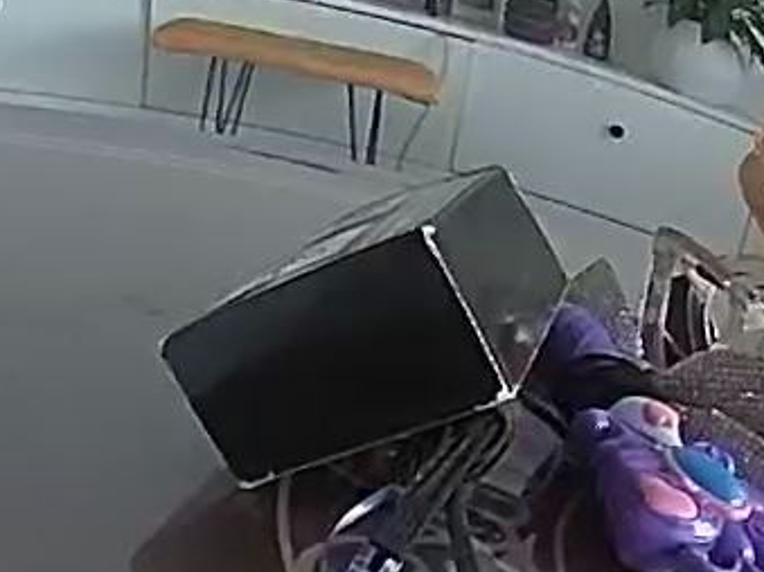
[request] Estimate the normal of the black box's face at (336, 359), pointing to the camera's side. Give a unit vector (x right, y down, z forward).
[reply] (-0.18, 0.03, -0.98)
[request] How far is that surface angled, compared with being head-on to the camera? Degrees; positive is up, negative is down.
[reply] -5
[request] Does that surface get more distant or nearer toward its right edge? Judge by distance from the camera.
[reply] nearer
